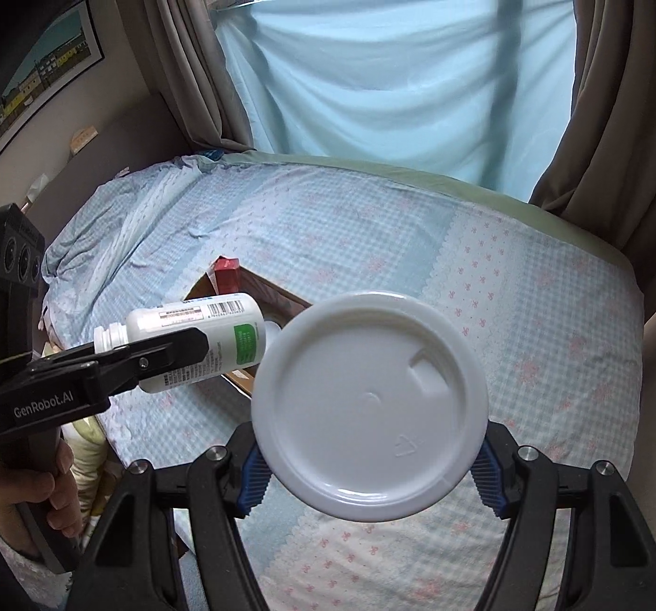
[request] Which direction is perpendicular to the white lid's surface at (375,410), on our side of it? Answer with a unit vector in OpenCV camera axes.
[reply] [-0.17, -0.31, -0.94]
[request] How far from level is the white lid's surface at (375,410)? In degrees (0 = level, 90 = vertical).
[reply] 14°
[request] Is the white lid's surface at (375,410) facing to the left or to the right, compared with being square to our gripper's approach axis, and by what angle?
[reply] 3° left
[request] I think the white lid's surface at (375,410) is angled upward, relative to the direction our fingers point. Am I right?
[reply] yes
